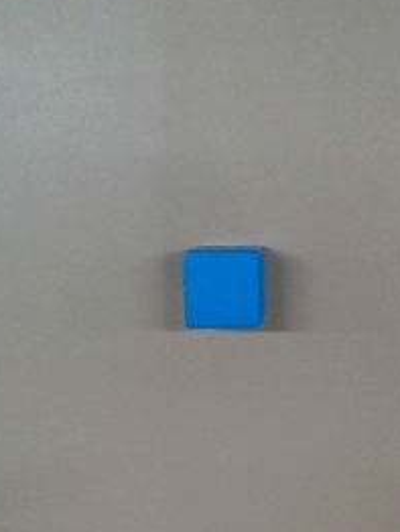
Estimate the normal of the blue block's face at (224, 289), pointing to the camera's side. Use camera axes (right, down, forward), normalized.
(-0.16, 0.08, -0.98)
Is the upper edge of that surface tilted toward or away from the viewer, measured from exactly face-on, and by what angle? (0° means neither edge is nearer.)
6 deg toward
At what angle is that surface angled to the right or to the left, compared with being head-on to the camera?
8 deg left
